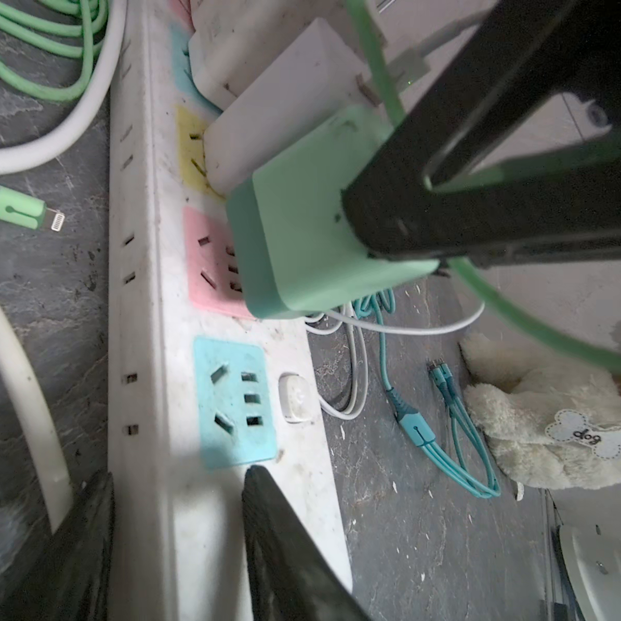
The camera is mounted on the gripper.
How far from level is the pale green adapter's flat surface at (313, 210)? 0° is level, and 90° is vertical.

84 degrees

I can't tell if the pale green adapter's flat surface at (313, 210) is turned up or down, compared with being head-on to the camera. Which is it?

up

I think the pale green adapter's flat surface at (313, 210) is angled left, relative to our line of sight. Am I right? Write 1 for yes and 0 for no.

1

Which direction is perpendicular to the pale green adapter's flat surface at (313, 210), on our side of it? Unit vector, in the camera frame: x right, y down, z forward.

[-0.39, -0.10, -0.91]

